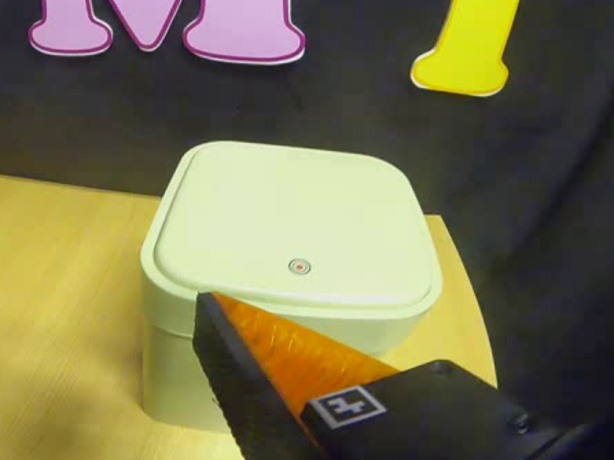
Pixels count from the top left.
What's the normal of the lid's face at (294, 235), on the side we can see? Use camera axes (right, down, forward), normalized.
(0.19, -0.74, -0.65)
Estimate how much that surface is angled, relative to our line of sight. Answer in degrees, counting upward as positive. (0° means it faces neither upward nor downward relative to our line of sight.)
48
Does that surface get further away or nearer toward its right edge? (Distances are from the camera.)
Further away.
